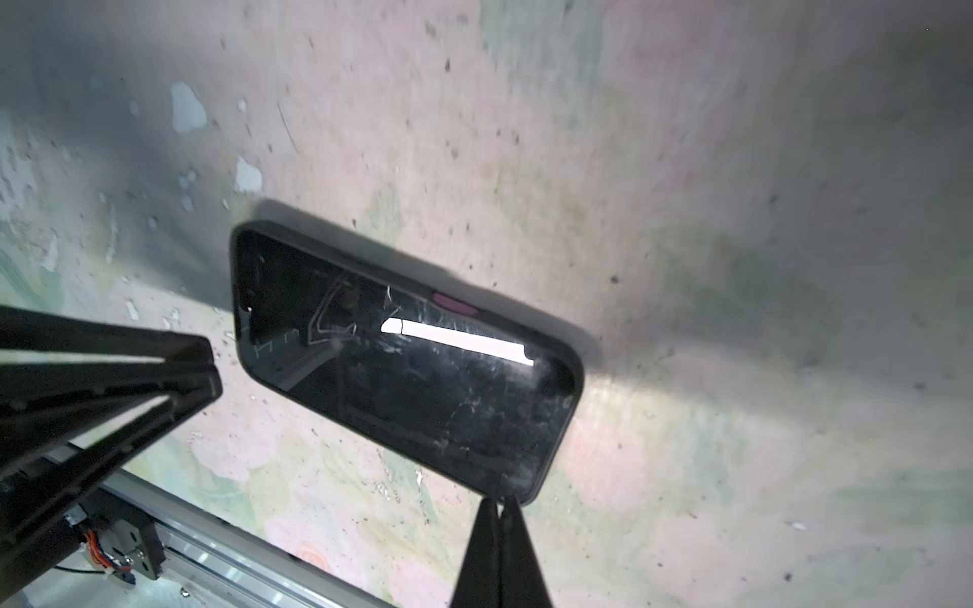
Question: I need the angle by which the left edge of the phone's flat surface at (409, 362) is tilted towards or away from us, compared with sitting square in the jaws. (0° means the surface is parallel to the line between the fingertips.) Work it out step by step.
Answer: Normal (right, down, forward): [-0.31, 0.30, -0.90]
Line between the fingertips: [1.00, 0.00, -0.01]
Result: 17° away from us.

